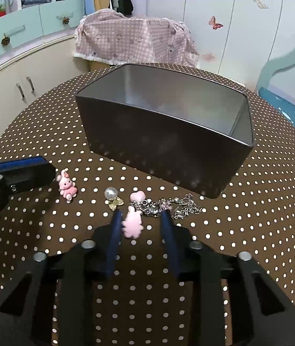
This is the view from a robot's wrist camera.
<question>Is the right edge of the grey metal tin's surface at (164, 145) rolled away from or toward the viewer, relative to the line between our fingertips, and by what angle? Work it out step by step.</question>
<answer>Normal (right, down, forward): [-0.41, 0.73, -0.55]
Line between the fingertips: [1.00, 0.00, 0.04]
Result: 26° toward.</answer>
